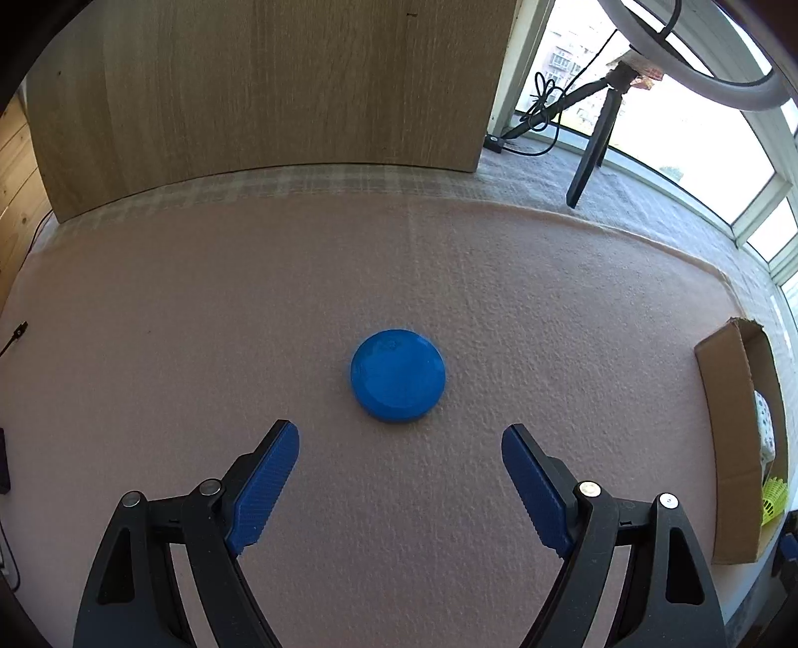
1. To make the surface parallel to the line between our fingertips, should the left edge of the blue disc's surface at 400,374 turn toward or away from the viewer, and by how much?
turn it away from the viewer by 7 degrees
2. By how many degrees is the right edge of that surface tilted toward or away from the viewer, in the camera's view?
away by 8 degrees
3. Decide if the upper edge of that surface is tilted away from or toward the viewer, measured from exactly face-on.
away
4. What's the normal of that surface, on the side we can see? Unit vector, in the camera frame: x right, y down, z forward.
x=0.13, y=-0.43, z=-0.89
